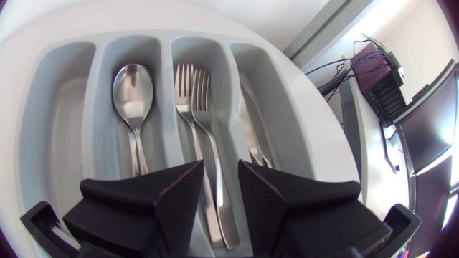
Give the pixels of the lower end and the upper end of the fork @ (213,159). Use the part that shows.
(235,247) and (195,69)
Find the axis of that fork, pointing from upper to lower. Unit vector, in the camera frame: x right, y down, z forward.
x=0.24, y=0.92, z=-0.30
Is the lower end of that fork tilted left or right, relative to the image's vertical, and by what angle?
13 deg right
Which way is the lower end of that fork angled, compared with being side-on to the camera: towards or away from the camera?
Towards the camera
